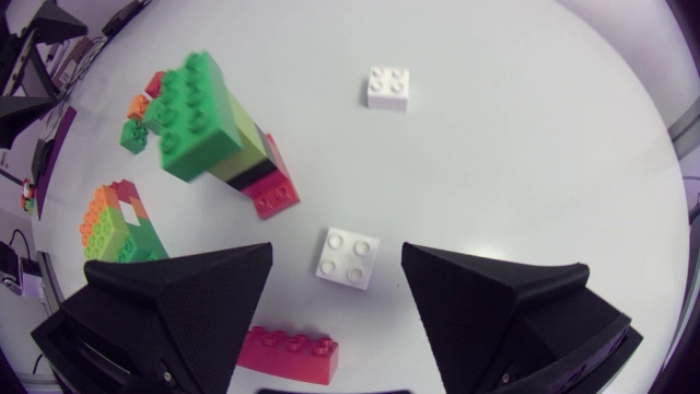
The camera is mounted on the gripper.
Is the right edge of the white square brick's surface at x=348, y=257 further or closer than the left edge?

closer

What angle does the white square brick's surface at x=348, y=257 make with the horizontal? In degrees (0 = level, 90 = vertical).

9 degrees

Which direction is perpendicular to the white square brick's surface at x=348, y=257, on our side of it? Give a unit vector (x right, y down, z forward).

[-0.14, -0.13, -0.98]

